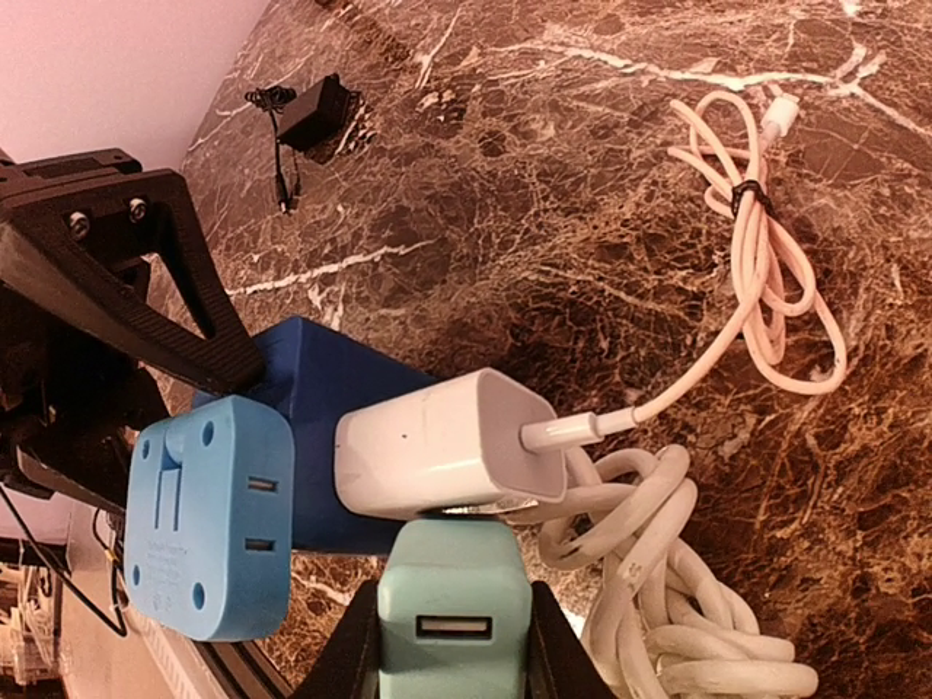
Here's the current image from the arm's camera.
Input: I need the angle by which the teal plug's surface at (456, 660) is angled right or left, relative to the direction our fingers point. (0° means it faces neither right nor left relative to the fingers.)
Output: 0 degrees.
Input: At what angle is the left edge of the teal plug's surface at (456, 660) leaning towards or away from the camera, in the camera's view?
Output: 0 degrees.
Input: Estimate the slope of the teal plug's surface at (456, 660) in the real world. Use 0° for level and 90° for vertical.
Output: 40 degrees.
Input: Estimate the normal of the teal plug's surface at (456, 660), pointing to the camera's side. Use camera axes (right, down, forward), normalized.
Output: [0.02, -0.04, -1.00]
